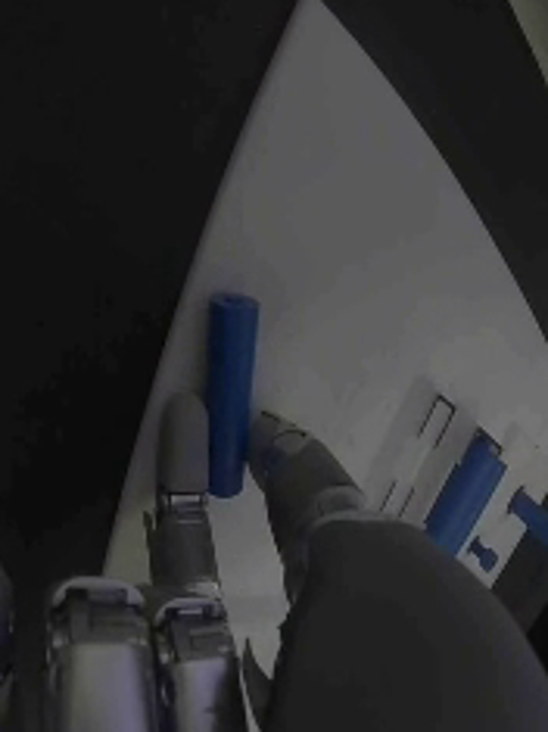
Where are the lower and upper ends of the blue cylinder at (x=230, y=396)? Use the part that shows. (x=225, y=497) and (x=235, y=294)
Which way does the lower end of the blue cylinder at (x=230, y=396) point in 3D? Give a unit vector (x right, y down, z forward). [-0.11, 0.93, 0.35]
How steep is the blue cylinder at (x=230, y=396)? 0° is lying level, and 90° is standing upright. 4°
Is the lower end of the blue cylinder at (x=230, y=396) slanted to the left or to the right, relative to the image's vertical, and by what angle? 3° to the left
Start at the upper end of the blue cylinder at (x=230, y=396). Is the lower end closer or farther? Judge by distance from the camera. Farther
